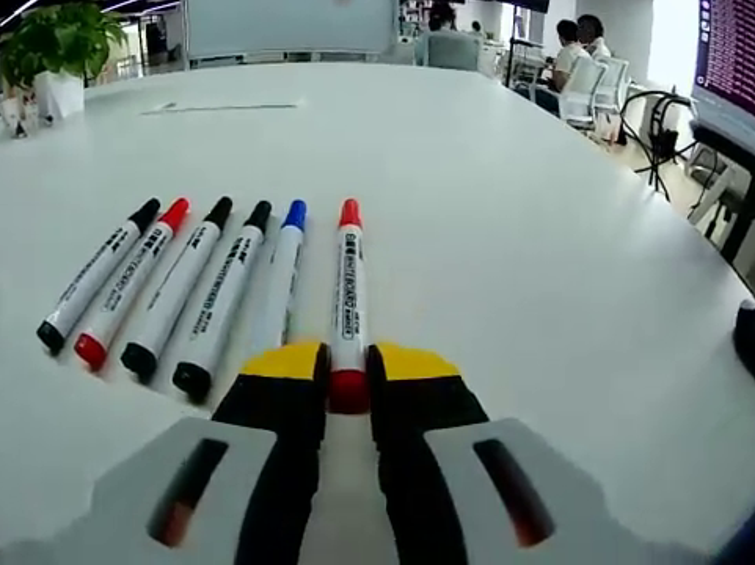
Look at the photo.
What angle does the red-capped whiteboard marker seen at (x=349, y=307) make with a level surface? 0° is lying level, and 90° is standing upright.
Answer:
3 degrees
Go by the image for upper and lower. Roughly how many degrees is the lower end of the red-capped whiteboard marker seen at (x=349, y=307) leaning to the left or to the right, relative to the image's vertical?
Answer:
1 degree to the left
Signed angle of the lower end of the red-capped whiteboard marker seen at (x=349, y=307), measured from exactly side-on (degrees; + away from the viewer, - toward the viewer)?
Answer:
-50
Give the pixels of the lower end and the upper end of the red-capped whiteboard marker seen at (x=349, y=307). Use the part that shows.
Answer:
(x=346, y=413) and (x=351, y=200)
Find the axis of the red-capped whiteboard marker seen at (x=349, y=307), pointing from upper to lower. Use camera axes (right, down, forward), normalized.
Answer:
[0.05, 0.67, -0.74]
